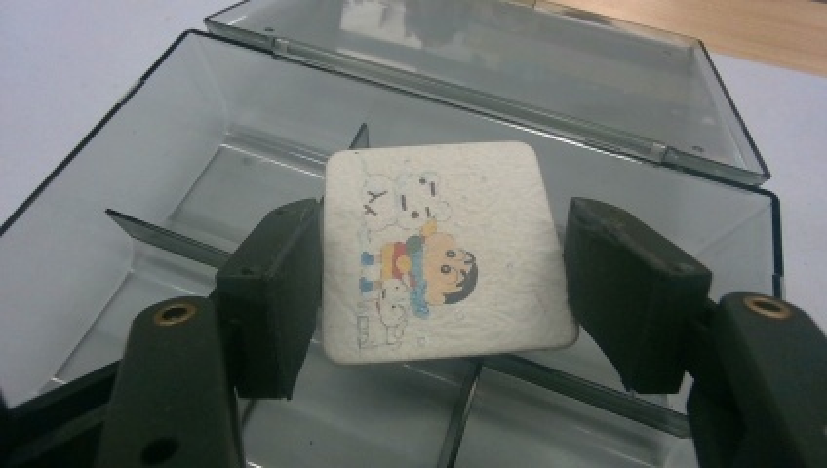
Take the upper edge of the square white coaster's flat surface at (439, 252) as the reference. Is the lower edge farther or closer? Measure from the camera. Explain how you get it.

Normal (right, down, forward): x=0.01, y=-0.42, z=-0.91
Result: Closer

